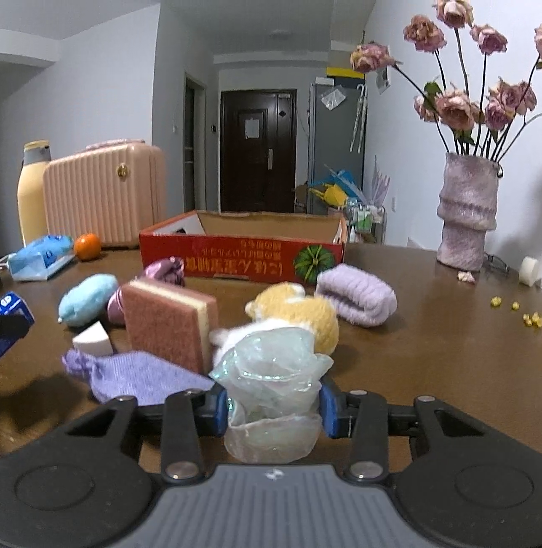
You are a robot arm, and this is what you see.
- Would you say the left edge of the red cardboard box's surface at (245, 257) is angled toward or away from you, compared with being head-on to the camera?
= Away.
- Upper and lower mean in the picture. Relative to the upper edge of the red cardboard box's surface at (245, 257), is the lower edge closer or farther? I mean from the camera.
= Farther.
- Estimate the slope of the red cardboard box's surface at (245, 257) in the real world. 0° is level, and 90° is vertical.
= 88 degrees.
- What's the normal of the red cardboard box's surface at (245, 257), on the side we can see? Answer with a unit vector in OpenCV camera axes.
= x=-0.21, y=0.37, z=-0.91
